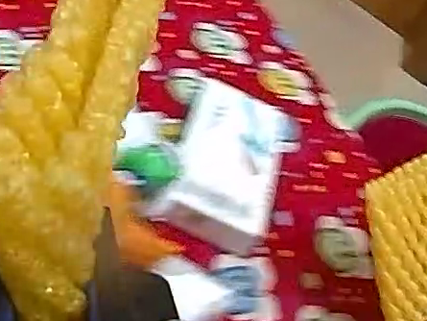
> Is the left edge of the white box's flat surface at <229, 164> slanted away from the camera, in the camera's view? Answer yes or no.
no
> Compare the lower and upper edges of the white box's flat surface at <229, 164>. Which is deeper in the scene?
upper
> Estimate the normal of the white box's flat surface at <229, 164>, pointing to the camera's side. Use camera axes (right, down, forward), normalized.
[0.43, -0.58, -0.69]
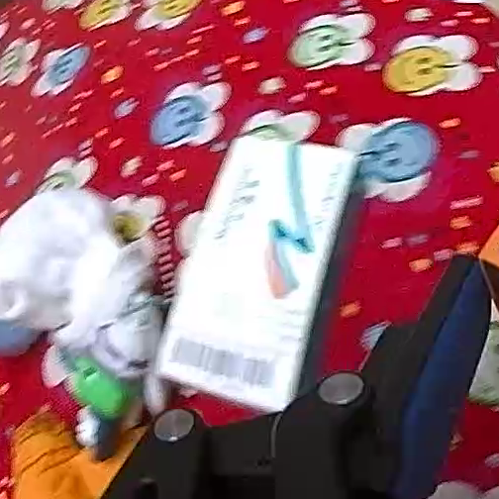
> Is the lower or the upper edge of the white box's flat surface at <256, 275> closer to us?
lower
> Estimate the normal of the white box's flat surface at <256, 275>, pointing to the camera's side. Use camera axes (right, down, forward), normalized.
[-0.39, -0.43, -0.81]
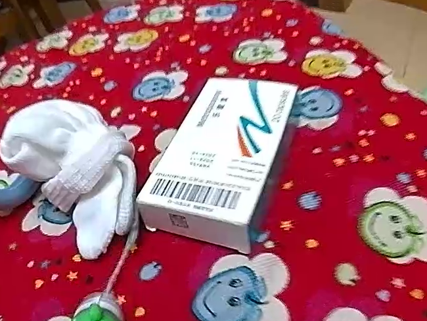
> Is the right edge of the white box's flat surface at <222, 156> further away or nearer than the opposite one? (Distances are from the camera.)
nearer
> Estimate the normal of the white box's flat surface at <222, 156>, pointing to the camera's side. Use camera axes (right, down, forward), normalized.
[-0.17, -0.71, -0.68]
